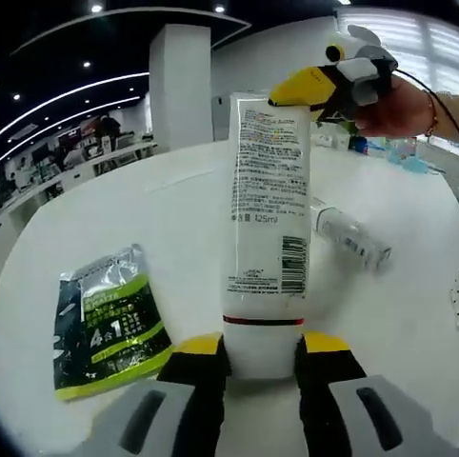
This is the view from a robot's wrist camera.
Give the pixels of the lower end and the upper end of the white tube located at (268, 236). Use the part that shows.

(258, 379) and (273, 94)

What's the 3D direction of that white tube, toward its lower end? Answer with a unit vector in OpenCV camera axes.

[-0.09, 0.97, -0.23]

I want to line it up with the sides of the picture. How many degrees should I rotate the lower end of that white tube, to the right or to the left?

Turn it right by 3 degrees

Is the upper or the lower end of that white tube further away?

Upper

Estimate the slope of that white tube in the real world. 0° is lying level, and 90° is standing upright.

45 degrees

